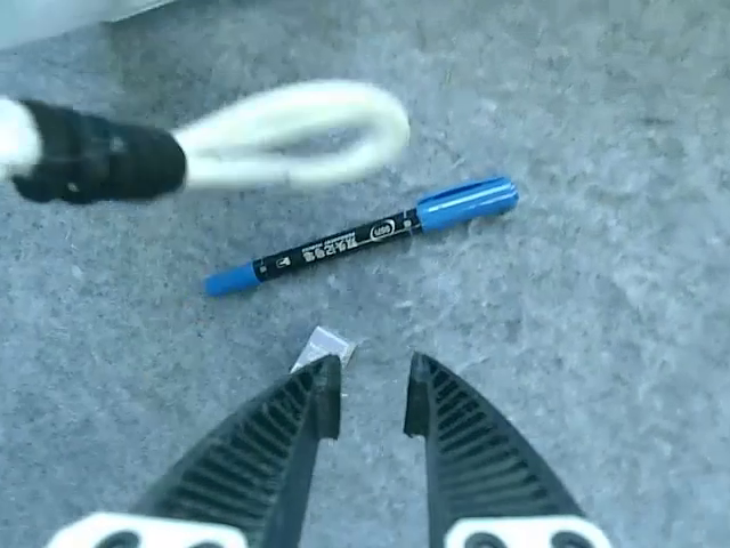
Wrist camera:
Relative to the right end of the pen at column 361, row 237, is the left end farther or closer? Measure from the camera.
Farther.
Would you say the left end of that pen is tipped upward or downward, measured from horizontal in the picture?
Down.
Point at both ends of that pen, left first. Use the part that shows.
column 205, row 290 and column 515, row 185
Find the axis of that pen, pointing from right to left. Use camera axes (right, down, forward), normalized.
(-0.93, 0.30, 0.20)
